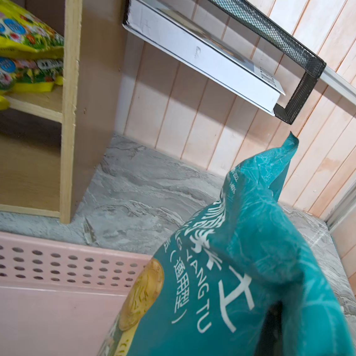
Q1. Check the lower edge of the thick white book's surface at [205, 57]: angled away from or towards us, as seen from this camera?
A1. Away from us.

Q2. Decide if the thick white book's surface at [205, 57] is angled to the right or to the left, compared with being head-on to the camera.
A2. To the left.

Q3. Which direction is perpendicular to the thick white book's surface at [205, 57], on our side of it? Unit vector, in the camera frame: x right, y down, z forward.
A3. (-0.21, 0.61, -0.76)

